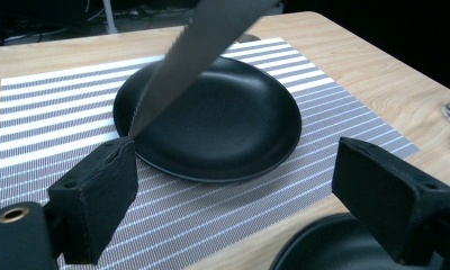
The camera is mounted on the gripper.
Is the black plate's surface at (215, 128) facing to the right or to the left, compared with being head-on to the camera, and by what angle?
To the right by 8°.
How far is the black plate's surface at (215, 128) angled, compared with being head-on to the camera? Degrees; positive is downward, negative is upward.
-43
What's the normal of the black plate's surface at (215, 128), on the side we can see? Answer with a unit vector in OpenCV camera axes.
(0.14, -0.66, -0.74)
